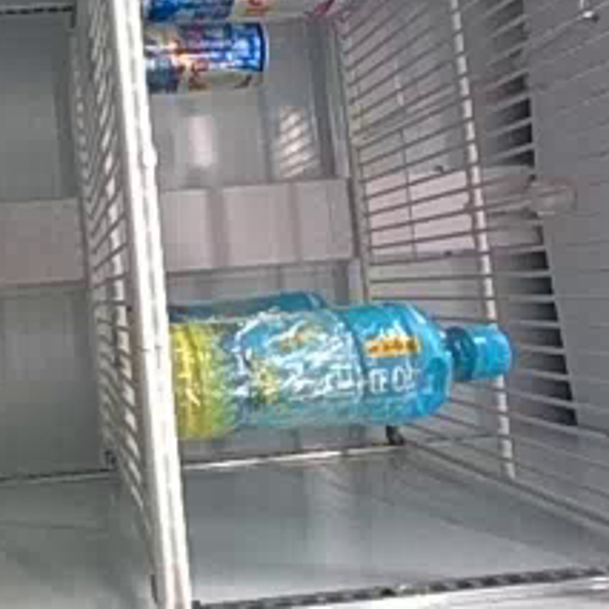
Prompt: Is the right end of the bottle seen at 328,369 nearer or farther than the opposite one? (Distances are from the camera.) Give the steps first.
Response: Ends: right 512,355; left 173,381
Axis, left to right (right, down, forward): [0.92, -0.08, 0.39]
Result: Farther.

